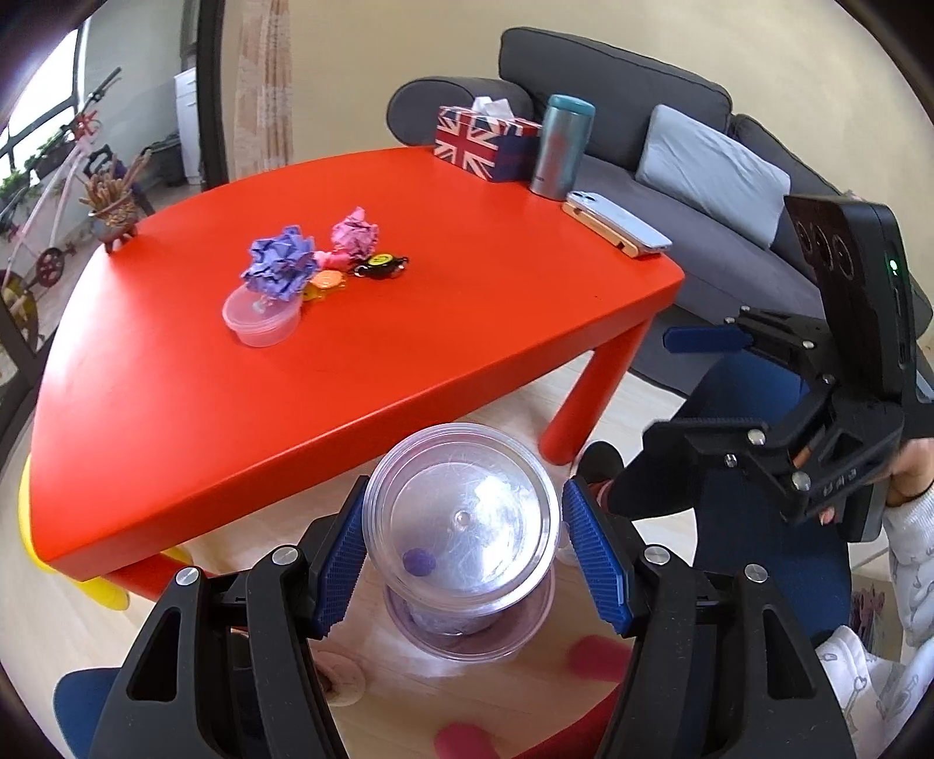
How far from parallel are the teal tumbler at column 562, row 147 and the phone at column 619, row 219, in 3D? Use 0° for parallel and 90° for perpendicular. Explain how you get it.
Ends: upper column 575, row 97; lower column 548, row 198
Axis, lower to upper (right, down, forward): x=0.13, y=-0.66, z=-0.74
Other ends: right column 668, row 250; left column 569, row 191
Other axis, left to right: x=0.64, y=0.64, z=-0.43
Result: 89°
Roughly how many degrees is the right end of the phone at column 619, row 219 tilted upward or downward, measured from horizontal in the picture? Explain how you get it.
Ends: right column 668, row 250; left column 569, row 191
Result: down by 31°
